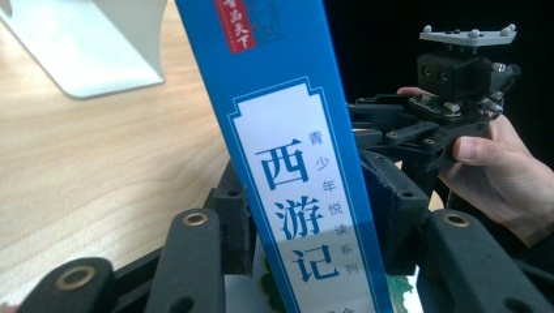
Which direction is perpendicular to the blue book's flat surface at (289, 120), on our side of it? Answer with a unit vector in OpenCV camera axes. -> (-0.05, 0.28, -0.96)
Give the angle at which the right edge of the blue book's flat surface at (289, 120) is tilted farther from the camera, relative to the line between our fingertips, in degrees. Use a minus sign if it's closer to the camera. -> -3
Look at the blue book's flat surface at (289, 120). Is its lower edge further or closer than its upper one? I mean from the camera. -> further
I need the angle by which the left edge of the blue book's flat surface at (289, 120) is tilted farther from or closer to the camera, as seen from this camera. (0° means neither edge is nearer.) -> farther by 1 deg
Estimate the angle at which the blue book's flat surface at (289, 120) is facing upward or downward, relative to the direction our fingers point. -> up by 1 deg
